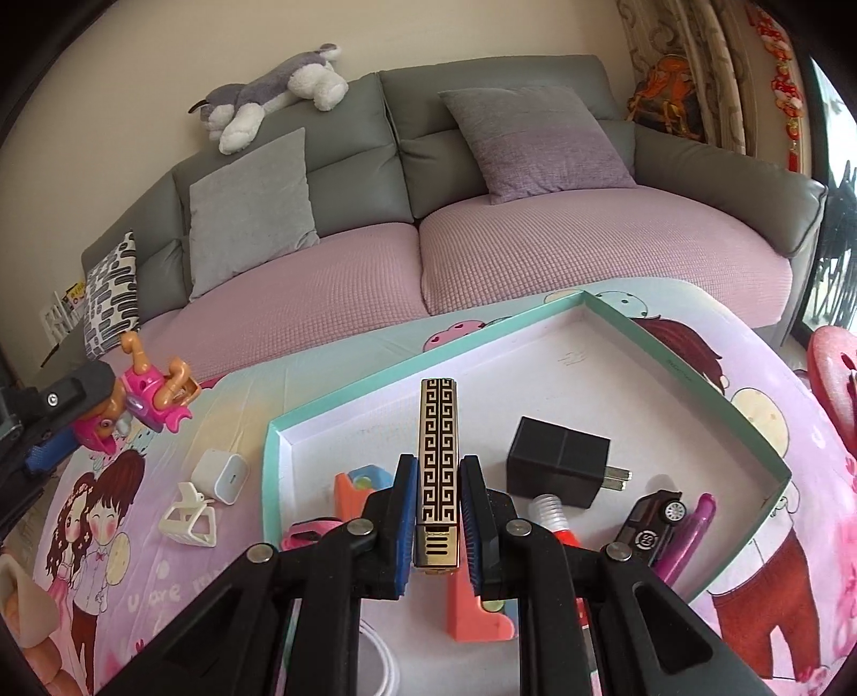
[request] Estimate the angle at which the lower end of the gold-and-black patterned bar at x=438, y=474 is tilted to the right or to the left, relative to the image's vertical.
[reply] 1° left
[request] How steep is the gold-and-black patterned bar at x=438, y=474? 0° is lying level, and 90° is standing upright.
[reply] 5°
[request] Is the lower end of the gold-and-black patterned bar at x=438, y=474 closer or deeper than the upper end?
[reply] closer
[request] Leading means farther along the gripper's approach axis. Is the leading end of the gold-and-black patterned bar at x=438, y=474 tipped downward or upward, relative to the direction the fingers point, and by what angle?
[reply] 33° up
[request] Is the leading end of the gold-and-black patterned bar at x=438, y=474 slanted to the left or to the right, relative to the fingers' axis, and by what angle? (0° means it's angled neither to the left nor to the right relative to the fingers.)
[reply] 1° right
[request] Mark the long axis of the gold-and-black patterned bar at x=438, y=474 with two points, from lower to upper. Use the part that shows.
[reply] x=436, y=570 and x=440, y=378
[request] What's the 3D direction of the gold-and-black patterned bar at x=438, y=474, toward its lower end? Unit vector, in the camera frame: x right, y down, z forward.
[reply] x=-0.03, y=0.68, z=-0.73
